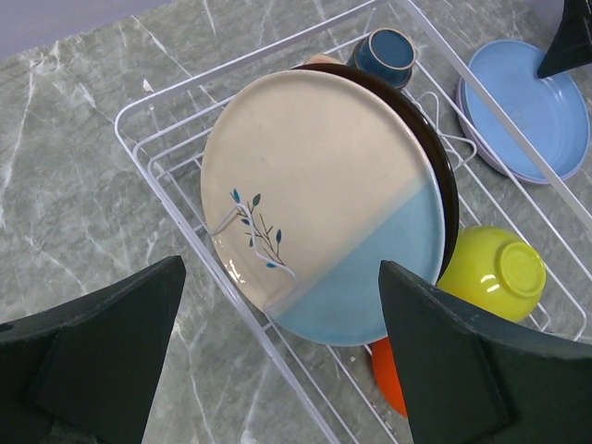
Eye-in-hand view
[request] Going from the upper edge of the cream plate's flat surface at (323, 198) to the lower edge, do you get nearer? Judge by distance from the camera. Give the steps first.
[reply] Normal (right, down, forward): [-0.56, 0.29, -0.77]
Result: no
